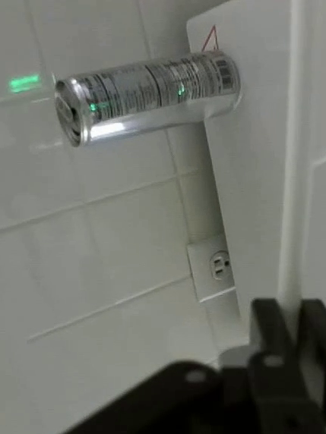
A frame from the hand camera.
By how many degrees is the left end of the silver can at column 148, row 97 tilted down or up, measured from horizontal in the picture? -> 12 degrees down.
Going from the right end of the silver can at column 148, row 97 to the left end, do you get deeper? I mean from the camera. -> No.
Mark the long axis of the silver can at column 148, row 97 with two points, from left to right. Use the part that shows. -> column 58, row 116 and column 239, row 78
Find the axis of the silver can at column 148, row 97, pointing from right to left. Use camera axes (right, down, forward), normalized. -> x=-0.87, y=0.28, z=-0.40
